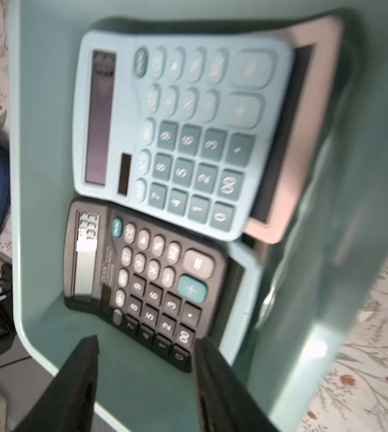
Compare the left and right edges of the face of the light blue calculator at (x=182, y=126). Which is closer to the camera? the right edge
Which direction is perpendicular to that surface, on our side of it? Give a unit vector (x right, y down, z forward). [-0.31, 0.22, -0.92]
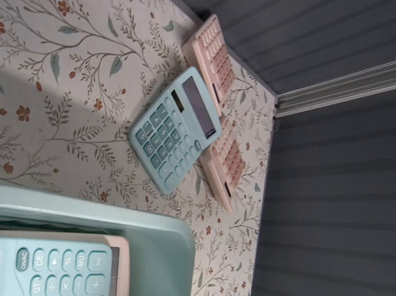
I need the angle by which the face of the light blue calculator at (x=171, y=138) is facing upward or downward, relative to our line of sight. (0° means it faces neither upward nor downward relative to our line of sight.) upward by 4°
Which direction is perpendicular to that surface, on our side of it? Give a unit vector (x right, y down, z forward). [0.76, -0.01, -0.64]
